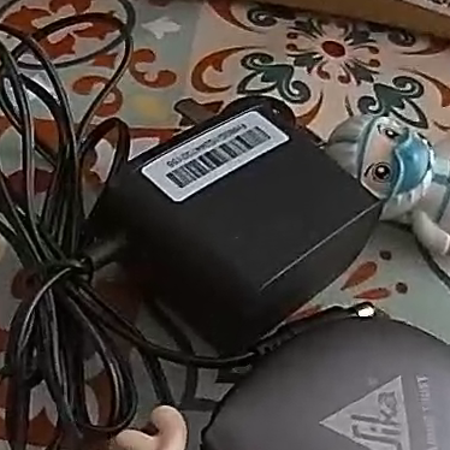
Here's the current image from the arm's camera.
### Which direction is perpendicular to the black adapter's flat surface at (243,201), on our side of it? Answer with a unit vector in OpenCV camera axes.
(0.22, -0.63, -0.74)

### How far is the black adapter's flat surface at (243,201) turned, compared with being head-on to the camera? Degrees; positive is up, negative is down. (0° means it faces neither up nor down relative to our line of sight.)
42

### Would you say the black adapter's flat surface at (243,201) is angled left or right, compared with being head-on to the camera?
right

